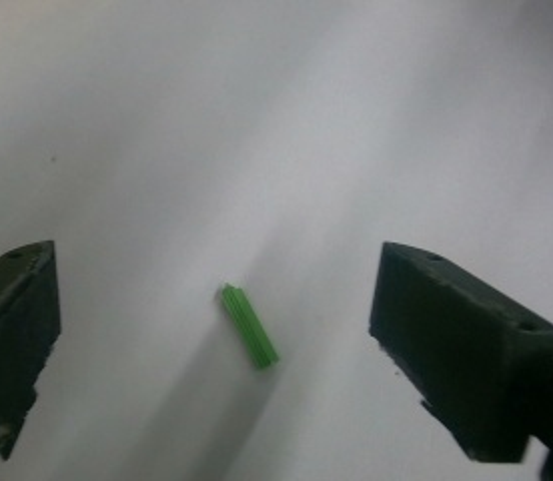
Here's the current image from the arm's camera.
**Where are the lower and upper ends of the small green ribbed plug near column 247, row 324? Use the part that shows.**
column 269, row 367 and column 226, row 284

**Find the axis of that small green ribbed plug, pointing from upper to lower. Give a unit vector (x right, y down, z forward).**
[0.48, 0.87, -0.10]

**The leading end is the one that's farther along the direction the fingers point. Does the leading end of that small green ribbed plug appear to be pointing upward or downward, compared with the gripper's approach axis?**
up

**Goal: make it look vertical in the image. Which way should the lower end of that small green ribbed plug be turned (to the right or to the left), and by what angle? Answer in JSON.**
{"turn": "left", "degrees": 28}

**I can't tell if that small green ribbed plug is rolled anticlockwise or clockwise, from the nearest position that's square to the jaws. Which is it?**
anticlockwise

